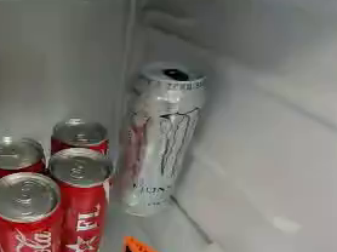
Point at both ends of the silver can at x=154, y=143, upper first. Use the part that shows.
x=173, y=64 and x=136, y=215
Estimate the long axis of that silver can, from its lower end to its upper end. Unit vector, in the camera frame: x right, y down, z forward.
(0.18, -0.90, -0.40)
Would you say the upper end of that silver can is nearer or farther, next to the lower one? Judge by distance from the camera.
nearer
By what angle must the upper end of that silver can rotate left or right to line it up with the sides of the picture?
turn it left by 14°
